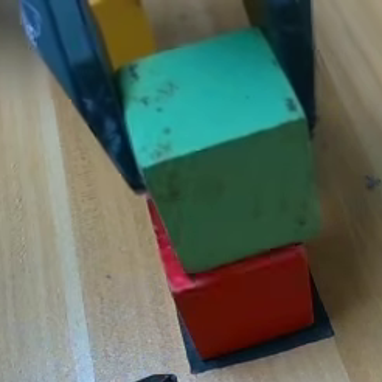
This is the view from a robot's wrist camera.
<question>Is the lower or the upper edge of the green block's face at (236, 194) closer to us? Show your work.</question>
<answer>Normal (right, down, forward): (0.15, 0.61, -0.78)
Result: Upper</answer>
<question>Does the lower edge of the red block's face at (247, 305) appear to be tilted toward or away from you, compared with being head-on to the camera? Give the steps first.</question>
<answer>Normal (right, down, forward): (0.21, 0.62, -0.75)
Result: Away</answer>
